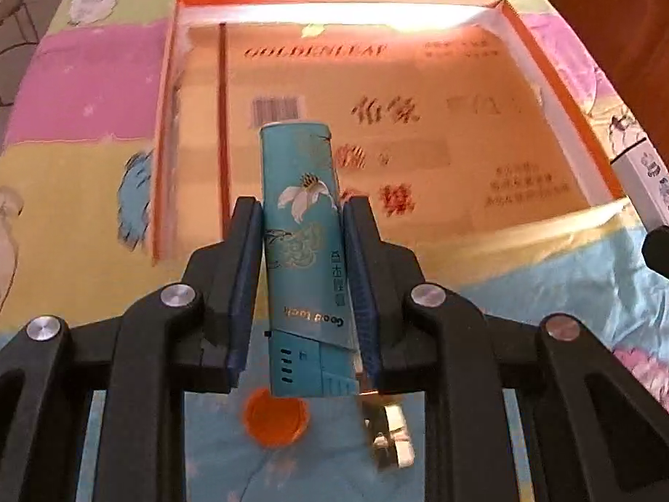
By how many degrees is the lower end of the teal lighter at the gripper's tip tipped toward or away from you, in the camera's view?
14° toward
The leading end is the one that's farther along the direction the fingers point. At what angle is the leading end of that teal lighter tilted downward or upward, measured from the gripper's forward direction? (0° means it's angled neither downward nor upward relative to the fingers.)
41° up
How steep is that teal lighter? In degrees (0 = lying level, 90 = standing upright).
8°
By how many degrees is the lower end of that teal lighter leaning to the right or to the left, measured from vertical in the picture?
6° right
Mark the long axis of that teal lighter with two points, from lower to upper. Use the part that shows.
(319, 398) and (291, 120)
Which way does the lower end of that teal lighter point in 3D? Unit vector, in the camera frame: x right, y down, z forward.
(0.12, 0.96, -0.23)
